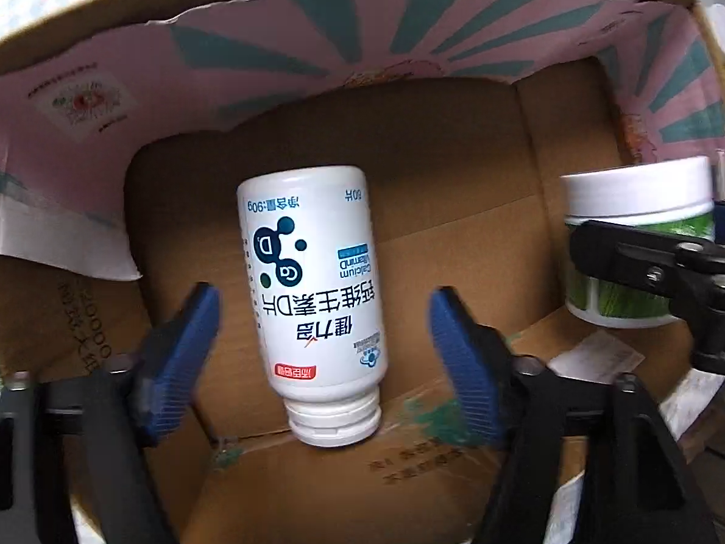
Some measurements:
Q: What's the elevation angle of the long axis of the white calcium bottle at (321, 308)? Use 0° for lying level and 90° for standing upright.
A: 1 degree.
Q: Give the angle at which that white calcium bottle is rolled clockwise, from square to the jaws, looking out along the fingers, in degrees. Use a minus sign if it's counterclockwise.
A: -6
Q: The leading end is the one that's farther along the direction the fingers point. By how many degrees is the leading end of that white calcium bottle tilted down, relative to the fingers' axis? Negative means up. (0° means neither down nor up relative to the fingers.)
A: -74
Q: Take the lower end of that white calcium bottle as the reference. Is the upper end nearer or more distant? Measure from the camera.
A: Nearer.
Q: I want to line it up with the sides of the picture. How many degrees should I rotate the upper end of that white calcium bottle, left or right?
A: Turn it right by 6 degrees.
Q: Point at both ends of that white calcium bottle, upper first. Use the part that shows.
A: (308, 168) and (336, 446)
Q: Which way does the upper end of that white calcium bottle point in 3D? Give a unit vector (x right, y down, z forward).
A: (-0.08, -0.98, -0.20)
